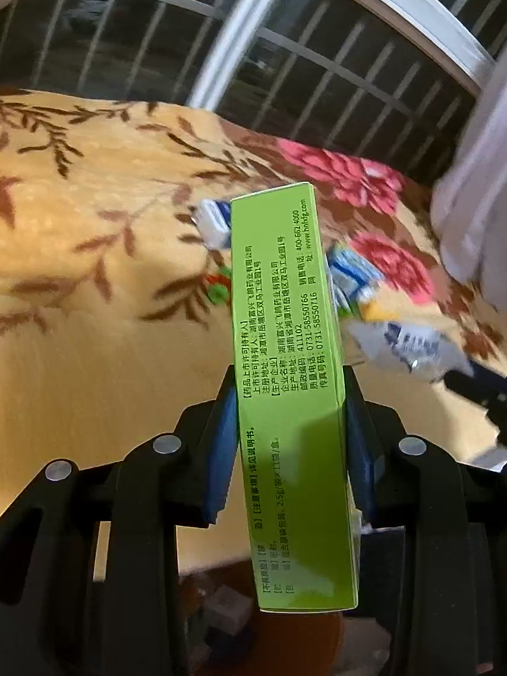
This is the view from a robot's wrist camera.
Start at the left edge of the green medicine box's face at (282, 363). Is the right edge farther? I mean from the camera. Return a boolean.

False

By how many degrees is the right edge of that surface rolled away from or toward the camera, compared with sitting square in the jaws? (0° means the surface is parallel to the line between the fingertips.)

14 degrees toward the camera

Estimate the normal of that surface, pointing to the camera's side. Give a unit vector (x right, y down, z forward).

x=-0.32, y=-0.20, z=-0.93

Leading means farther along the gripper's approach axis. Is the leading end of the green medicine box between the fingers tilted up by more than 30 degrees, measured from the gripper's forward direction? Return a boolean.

True

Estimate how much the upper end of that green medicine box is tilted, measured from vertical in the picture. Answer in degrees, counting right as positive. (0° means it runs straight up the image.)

-6

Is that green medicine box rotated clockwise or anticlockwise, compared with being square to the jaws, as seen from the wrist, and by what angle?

8 degrees anticlockwise

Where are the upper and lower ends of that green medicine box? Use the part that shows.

(267, 186) and (315, 613)

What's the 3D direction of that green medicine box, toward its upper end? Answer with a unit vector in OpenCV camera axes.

x=-0.08, y=-0.97, z=0.24

